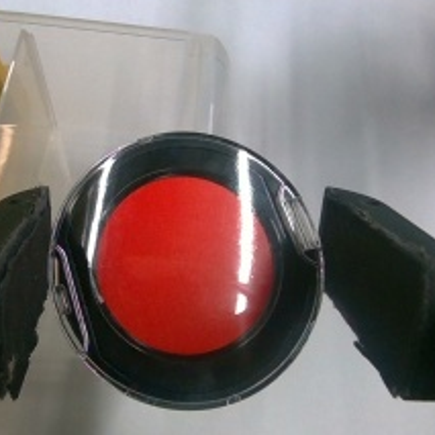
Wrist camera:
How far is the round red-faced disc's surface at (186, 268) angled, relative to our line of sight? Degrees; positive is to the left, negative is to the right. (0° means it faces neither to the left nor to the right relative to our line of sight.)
-5
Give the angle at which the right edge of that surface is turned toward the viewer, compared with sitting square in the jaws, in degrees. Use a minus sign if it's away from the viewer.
0
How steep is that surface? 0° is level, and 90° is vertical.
5°
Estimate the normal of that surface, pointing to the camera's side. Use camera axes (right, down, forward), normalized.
x=0.16, y=-0.23, z=-0.96
